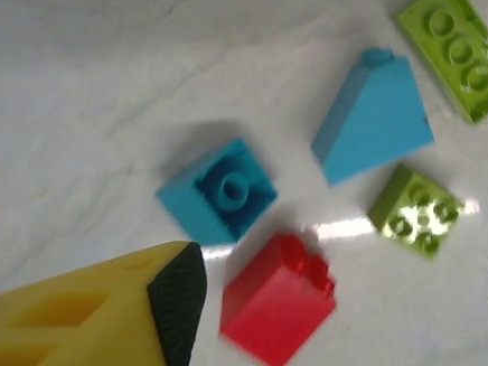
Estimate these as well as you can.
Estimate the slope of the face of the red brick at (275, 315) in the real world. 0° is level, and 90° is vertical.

0 degrees

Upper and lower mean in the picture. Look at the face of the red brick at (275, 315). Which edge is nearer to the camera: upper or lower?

upper

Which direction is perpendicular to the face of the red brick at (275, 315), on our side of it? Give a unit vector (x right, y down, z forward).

x=0.00, y=0.31, z=-0.95

